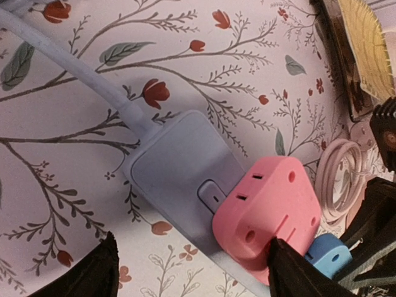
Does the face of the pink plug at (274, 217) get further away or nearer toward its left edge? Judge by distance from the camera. Nearer.
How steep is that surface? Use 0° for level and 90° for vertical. 1°.
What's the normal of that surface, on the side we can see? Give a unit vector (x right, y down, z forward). (0.48, 0.02, -0.88)
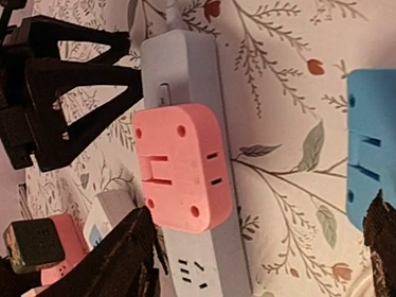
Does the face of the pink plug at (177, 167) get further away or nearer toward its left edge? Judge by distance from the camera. Further away.
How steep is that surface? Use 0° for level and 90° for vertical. 3°.
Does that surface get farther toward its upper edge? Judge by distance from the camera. No.
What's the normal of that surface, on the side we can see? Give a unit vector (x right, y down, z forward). (-0.74, 0.20, -0.65)
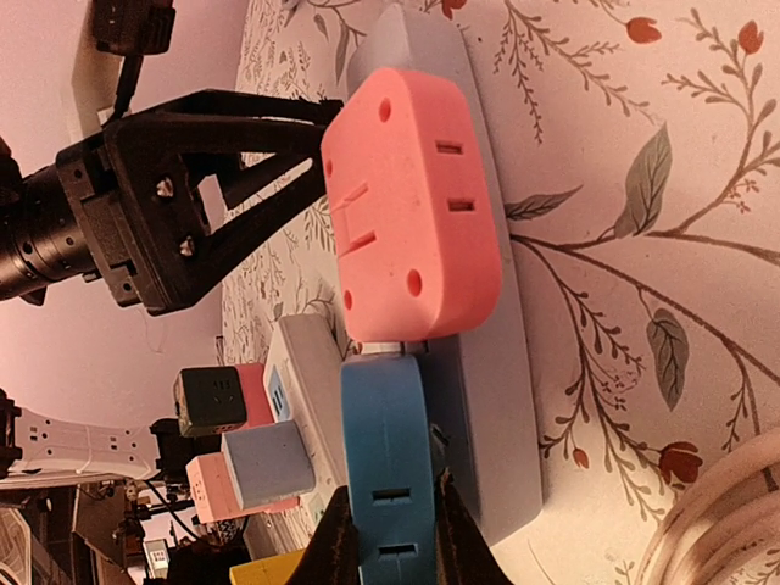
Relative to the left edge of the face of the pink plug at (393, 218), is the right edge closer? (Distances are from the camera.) Yes.
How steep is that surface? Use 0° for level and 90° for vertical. 2°.
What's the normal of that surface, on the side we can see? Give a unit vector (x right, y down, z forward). (-0.86, 0.10, -0.50)
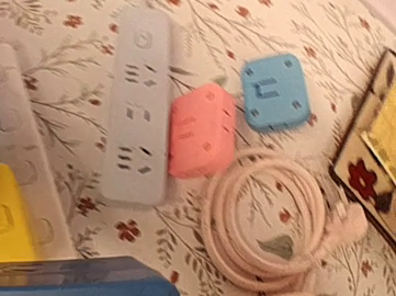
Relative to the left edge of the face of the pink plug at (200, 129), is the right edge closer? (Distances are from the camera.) Yes.
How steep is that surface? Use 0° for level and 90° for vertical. 57°.
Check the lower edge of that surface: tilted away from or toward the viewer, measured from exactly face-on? Toward.
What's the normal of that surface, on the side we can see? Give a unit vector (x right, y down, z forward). (-0.65, -0.37, -0.66)
